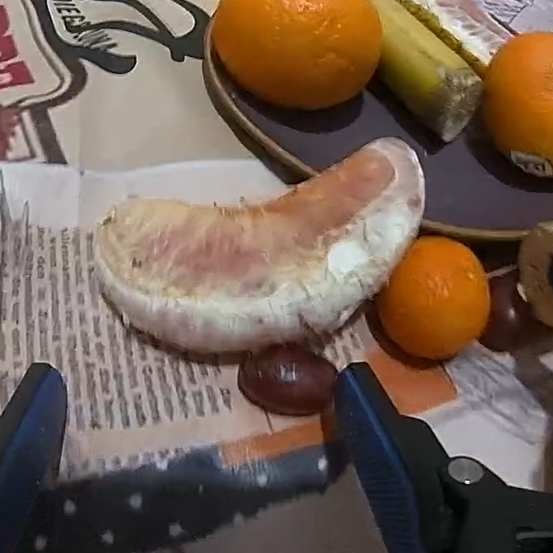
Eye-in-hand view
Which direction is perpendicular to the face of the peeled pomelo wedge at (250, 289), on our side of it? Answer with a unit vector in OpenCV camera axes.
(0.03, -0.48, -0.88)
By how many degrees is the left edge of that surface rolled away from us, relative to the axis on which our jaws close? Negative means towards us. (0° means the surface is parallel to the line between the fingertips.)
6
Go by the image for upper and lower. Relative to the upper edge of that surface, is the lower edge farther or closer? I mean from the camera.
Closer.
